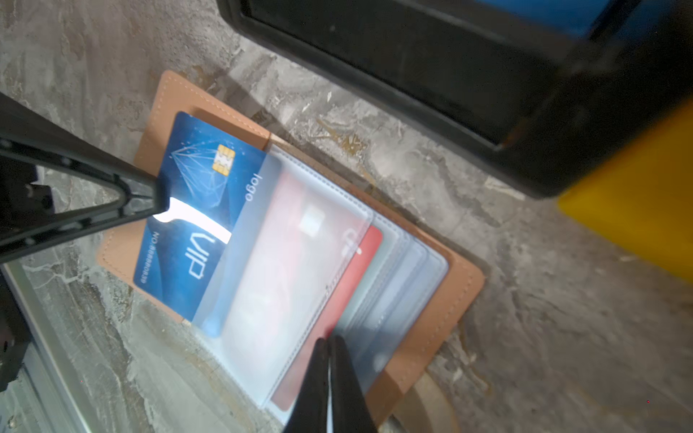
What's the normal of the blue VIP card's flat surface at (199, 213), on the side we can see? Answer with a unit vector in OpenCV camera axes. (-0.16, 0.13, -0.98)
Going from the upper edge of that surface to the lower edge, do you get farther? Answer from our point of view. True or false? true
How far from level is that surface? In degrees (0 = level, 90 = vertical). 12°
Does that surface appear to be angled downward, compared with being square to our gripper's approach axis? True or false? false
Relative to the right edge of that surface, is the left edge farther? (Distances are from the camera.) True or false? true
